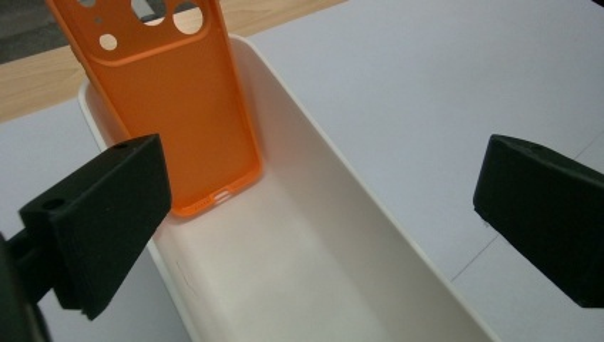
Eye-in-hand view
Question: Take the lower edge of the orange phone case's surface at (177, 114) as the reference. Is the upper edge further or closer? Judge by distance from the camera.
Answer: Closer

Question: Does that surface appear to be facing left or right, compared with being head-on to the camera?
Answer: Right

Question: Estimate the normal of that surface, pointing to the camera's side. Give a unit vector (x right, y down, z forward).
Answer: (0.56, 0.46, -0.69)

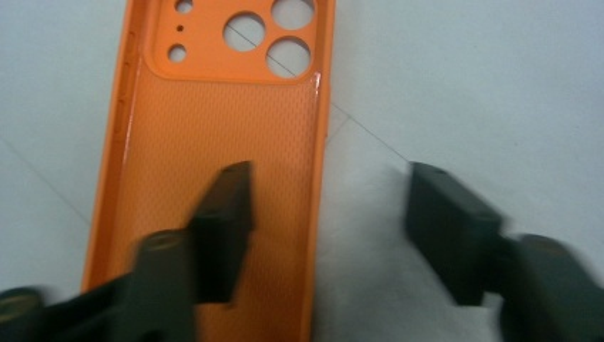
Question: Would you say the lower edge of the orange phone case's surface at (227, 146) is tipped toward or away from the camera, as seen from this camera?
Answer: Toward the camera

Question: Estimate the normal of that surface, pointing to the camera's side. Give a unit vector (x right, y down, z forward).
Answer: (-0.04, -0.15, -0.99)

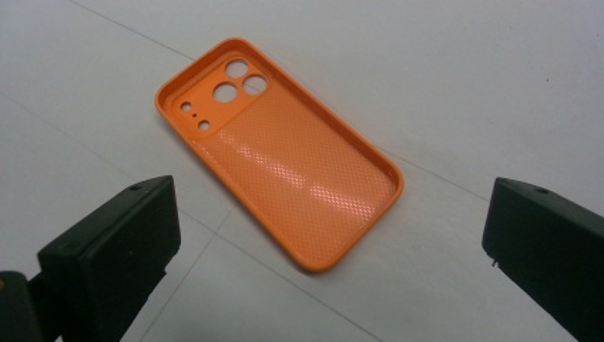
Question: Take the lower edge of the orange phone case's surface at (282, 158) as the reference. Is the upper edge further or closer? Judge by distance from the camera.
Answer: Further

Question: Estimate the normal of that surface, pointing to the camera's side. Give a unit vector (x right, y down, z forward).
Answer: (-0.06, -0.36, -0.93)

